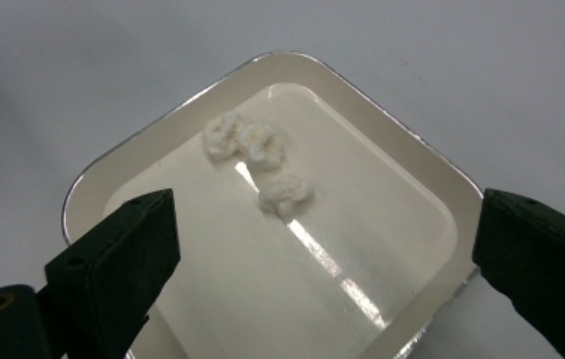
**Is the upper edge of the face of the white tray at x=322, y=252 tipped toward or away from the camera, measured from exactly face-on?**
Away

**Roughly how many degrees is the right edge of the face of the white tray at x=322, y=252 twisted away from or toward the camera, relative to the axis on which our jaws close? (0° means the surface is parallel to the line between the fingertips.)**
3 degrees toward

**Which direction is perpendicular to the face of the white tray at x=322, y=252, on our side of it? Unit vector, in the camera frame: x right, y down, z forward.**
x=-0.09, y=-0.44, z=-0.89

